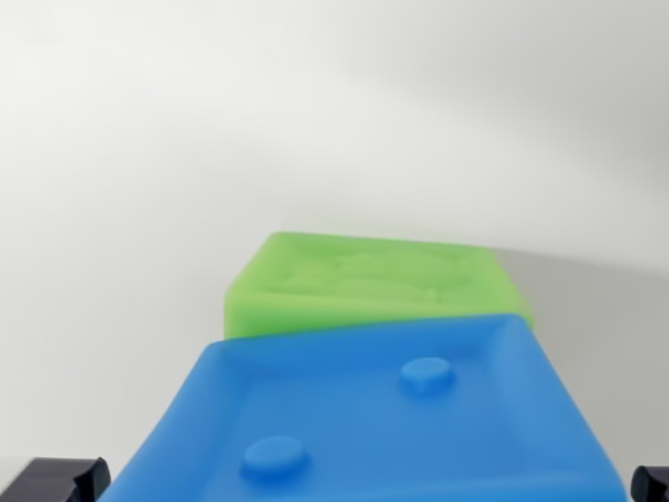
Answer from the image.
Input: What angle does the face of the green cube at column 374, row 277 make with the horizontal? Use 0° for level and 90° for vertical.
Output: 88°
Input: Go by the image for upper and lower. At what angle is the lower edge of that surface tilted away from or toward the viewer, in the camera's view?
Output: 73° toward
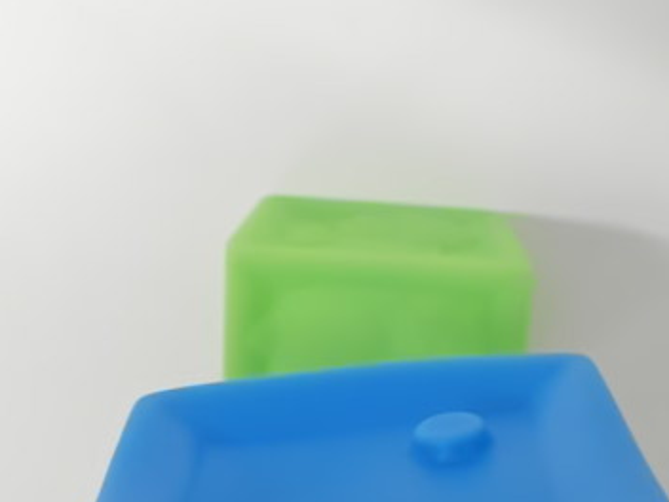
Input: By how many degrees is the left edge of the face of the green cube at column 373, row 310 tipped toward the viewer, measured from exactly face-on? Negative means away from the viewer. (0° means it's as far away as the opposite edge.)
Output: -1
